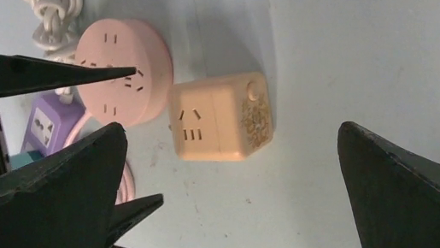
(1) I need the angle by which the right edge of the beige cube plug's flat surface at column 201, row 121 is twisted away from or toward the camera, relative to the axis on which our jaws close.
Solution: Toward by 30°.
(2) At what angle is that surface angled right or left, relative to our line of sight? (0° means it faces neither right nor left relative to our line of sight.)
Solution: Left by 36°.
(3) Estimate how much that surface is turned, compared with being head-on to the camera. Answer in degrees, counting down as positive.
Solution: 15
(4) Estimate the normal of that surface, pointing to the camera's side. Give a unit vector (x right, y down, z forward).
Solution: [-0.53, 0.23, -0.82]
